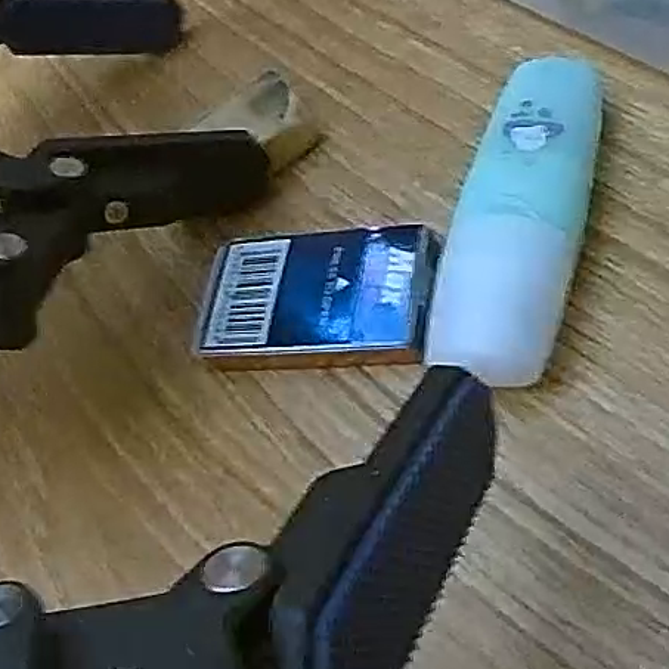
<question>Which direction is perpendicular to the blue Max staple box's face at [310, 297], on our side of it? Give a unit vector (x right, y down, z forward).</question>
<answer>[-0.42, -0.48, -0.77]</answer>
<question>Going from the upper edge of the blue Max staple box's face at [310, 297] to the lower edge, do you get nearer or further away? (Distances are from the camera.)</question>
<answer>Nearer</answer>
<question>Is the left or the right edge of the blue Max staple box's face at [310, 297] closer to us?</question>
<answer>Right</answer>
